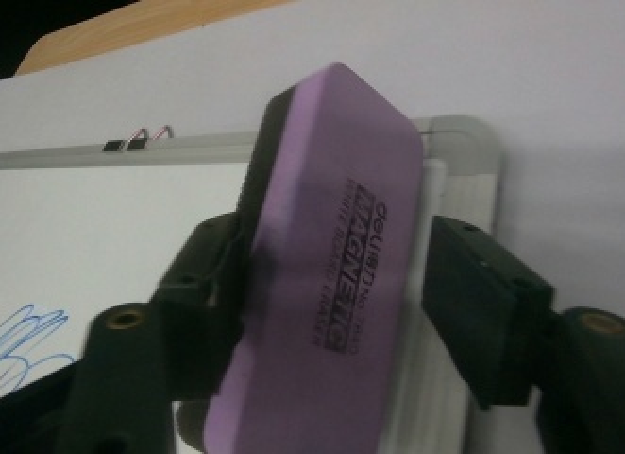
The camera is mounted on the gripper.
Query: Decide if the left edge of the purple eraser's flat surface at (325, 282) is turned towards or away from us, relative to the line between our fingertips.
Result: Towards.
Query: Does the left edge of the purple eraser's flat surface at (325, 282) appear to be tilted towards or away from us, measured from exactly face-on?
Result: Towards.
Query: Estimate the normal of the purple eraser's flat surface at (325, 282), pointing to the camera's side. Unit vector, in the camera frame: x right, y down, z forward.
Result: x=0.64, y=-0.09, z=-0.77
